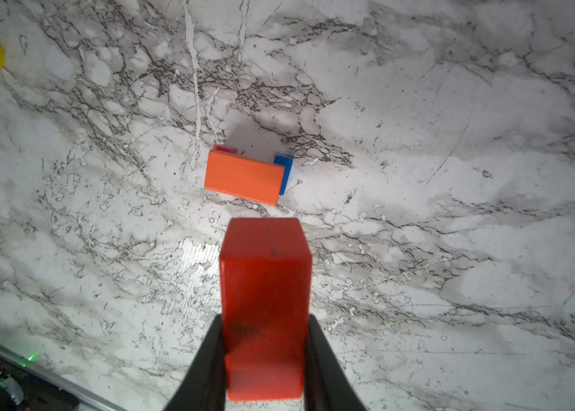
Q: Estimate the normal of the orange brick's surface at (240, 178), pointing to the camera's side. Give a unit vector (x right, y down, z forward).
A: (-0.04, 0.27, -0.96)
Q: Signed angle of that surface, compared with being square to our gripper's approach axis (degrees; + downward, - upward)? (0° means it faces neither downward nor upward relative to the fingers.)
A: -13
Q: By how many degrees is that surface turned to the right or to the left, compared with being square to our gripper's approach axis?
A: left by 8°
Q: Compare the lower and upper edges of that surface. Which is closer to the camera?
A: upper
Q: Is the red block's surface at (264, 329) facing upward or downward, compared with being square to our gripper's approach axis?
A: up
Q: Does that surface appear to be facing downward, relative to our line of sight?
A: yep
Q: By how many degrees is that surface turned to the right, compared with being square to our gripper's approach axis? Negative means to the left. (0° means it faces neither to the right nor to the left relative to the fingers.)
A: 0
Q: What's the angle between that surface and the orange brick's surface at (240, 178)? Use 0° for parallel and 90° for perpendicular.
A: 8°
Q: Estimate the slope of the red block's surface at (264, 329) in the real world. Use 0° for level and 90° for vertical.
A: 9°
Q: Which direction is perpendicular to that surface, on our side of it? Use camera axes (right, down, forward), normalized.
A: (0.09, 0.31, -0.95)
